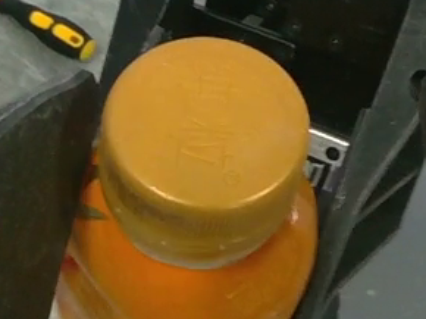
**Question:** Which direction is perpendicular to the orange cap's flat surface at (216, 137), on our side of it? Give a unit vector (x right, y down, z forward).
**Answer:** x=0.09, y=-0.49, z=-0.87

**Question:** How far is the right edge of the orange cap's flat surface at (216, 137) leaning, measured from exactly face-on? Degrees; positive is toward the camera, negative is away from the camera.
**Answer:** -6

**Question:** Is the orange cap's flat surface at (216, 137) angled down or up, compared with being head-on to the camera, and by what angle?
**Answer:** up by 32°

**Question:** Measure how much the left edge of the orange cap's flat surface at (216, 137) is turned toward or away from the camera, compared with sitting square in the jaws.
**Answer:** toward by 10°

